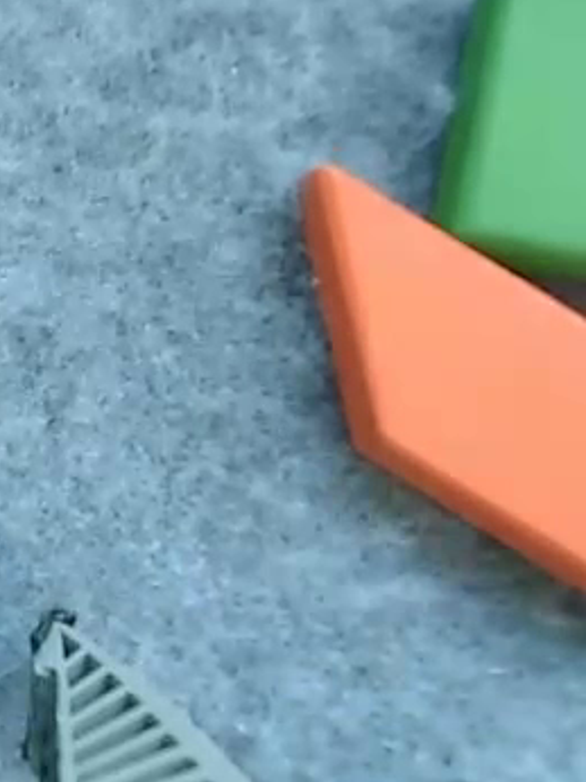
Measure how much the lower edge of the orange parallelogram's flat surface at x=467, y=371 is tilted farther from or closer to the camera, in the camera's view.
Closer by 9°

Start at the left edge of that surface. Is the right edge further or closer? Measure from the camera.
Further

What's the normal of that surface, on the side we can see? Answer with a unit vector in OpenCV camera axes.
[0.26, -0.14, -0.96]

